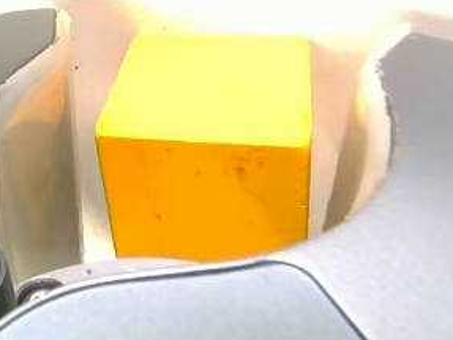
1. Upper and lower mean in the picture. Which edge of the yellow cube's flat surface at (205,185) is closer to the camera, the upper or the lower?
upper
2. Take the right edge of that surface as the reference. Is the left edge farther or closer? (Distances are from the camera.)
farther
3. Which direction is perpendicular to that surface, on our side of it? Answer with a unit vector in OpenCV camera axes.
[-0.10, 0.60, -0.80]
